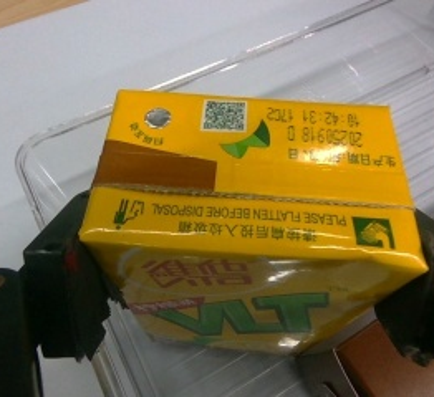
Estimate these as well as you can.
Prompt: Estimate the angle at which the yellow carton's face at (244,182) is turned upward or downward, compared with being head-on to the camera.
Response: upward by 29 deg

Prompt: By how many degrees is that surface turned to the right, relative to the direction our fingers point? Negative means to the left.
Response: -1

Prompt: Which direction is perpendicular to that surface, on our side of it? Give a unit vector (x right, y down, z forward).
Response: (0.03, -0.45, -0.89)

